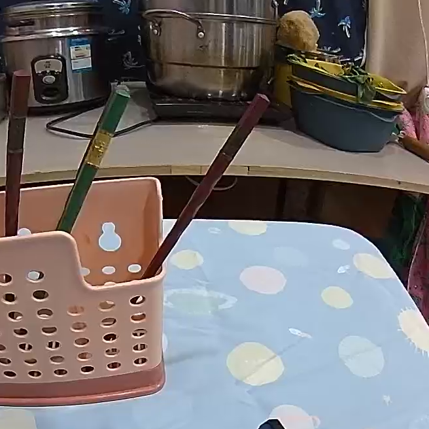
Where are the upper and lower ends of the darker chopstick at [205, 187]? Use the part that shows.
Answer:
[265, 95] and [145, 279]
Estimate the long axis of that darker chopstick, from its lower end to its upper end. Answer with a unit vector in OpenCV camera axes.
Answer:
(0.54, -0.79, -0.29)
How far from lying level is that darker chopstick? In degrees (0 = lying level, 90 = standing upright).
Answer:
60°
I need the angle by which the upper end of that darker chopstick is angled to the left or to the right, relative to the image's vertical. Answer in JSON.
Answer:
{"direction": "right", "degrees": 33}
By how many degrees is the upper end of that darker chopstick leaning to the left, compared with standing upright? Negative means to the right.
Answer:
-29
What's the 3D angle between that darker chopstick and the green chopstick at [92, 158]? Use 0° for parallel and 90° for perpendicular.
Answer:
6°
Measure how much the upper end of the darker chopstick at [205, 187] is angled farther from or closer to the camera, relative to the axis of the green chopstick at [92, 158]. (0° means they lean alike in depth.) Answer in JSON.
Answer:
{"direction": "farther", "degrees": 5}
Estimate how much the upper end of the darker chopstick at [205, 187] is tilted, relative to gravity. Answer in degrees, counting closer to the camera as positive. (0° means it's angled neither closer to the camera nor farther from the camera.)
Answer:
-8
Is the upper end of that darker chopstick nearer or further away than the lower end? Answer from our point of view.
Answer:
nearer
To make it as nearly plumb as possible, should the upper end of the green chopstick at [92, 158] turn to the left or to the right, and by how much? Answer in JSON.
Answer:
{"turn": "left", "degrees": 26}
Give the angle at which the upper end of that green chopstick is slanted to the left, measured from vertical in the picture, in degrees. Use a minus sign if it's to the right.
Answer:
-23
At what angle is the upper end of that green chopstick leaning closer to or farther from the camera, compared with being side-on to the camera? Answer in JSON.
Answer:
{"direction": "closer", "degrees": 24}
